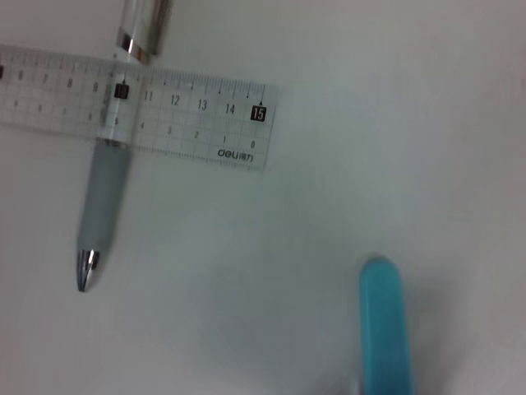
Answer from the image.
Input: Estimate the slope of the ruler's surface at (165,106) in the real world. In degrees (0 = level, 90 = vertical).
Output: 8 degrees
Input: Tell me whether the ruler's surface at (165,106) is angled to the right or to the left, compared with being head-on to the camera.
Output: Left
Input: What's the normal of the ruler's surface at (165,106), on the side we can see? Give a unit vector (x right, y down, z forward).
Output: x=-0.20, y=-0.04, z=-0.98
